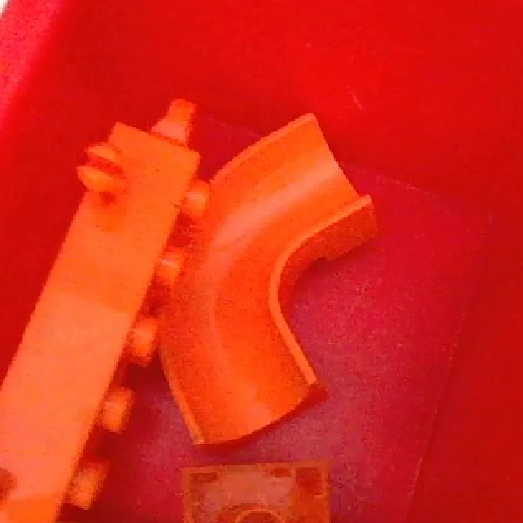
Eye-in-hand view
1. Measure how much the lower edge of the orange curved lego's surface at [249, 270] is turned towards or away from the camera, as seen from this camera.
towards the camera by 17°
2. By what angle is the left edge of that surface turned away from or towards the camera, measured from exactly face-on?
towards the camera by 7°
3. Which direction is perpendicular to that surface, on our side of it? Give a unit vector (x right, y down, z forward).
(0.13, -0.31, -0.94)
